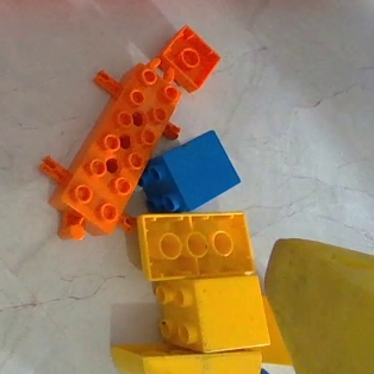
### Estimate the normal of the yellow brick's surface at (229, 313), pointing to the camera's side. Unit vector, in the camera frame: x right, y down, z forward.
x=0.55, y=-0.17, z=-0.82

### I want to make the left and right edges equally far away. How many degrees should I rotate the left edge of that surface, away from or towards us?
turn it away from us by 37°

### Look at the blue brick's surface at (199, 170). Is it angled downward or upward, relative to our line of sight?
up

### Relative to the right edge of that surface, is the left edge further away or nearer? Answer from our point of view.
nearer

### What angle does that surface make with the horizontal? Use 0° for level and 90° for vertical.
2°

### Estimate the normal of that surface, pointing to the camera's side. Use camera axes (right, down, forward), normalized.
x=0.54, y=-0.18, z=-0.82

